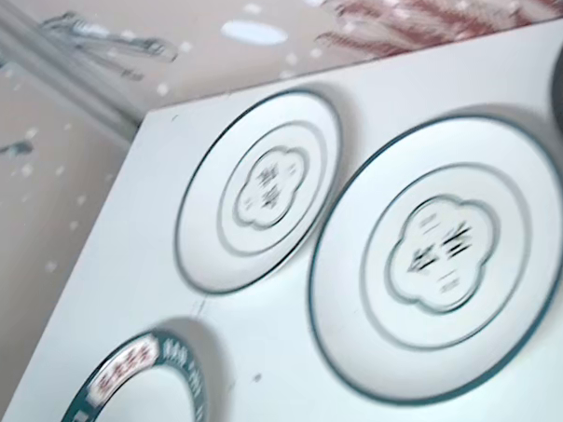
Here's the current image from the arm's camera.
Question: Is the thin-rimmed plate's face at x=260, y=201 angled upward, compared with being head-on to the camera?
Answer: yes

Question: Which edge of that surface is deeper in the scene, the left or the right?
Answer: the left edge

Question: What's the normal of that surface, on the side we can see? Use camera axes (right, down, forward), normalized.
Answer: (-0.65, -0.43, -0.63)

